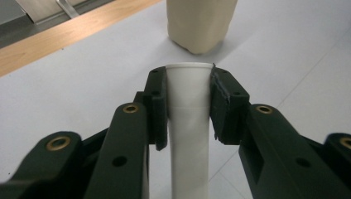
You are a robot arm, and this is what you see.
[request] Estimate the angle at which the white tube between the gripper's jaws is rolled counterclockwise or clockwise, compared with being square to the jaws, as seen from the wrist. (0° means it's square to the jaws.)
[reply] 3 deg CCW
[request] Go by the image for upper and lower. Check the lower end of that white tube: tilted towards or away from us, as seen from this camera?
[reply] Away
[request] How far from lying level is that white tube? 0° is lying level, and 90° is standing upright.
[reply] 39 deg
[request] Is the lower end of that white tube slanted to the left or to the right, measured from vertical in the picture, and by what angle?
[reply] 3 deg right
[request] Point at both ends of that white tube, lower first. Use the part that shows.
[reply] (192, 198) and (186, 62)
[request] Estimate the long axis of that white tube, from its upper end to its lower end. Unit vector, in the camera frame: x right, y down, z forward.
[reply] [0.05, 0.99, 0.13]
